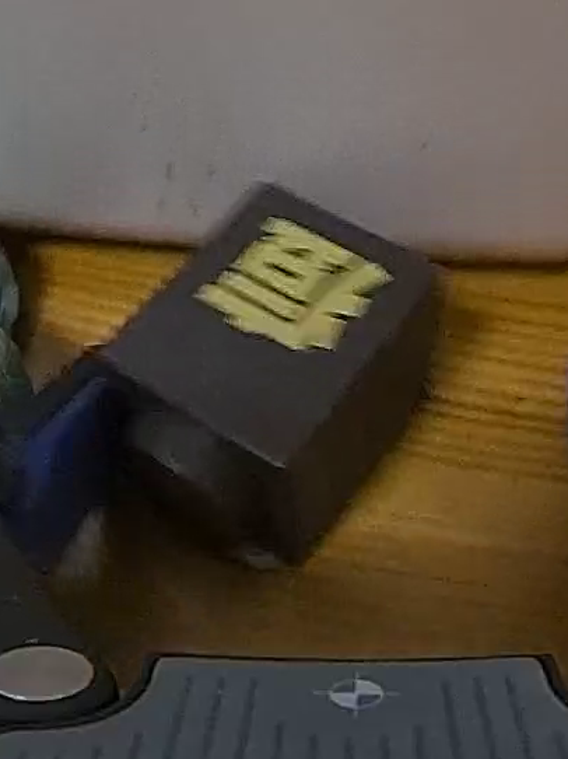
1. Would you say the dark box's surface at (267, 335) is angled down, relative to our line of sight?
No
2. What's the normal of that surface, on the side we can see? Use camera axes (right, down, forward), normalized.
[0.00, -0.55, -0.84]
